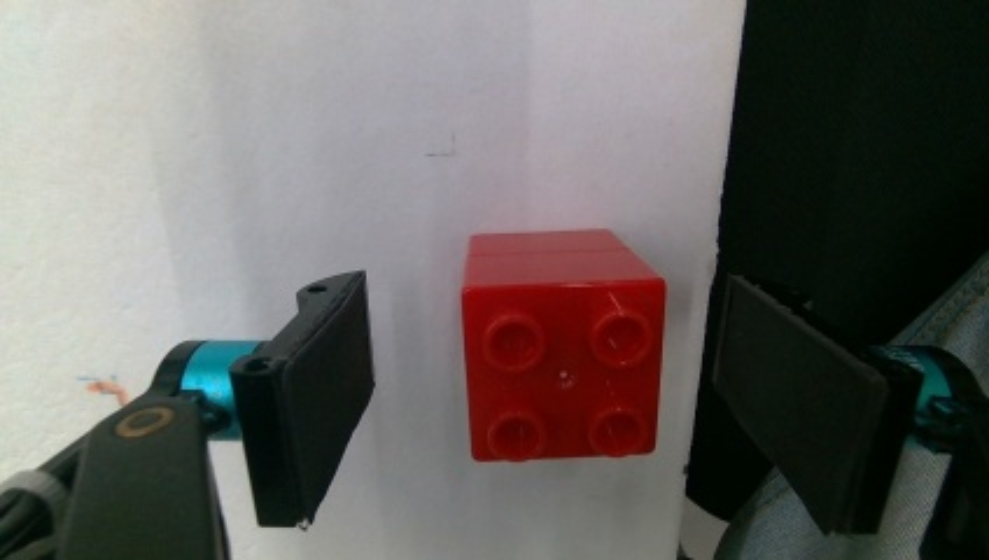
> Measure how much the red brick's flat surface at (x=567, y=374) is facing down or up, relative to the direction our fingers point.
Up by 4°.
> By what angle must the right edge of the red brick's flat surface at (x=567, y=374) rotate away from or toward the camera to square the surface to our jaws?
0°.
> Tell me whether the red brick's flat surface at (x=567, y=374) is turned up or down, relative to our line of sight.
Down.
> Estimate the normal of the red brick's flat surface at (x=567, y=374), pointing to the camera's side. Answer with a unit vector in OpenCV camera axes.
[0.00, 0.23, -0.97]
